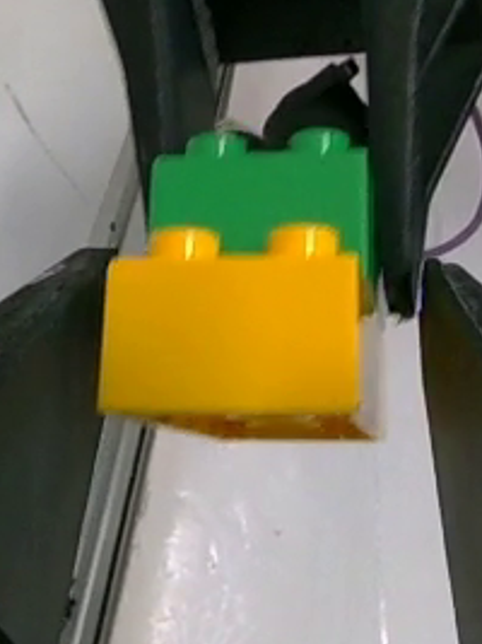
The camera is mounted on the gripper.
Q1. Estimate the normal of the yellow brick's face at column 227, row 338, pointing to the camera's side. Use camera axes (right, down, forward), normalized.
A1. x=-0.16, y=-0.22, z=-0.96

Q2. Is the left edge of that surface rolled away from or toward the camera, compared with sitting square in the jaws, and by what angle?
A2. 6° away

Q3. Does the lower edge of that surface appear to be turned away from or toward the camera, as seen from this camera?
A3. toward

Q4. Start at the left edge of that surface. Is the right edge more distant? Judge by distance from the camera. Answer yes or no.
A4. no

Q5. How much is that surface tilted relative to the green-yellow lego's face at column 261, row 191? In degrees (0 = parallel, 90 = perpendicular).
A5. 3°

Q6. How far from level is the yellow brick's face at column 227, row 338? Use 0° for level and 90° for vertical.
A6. 45°

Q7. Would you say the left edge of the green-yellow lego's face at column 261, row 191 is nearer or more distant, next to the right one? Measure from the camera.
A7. more distant

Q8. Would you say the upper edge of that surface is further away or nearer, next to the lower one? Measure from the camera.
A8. further away

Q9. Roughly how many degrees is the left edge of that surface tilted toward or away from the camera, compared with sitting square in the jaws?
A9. 6° away

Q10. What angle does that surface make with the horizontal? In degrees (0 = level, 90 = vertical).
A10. 43°

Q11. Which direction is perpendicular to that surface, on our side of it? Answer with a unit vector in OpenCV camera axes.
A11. x=-0.16, y=-0.27, z=-0.95

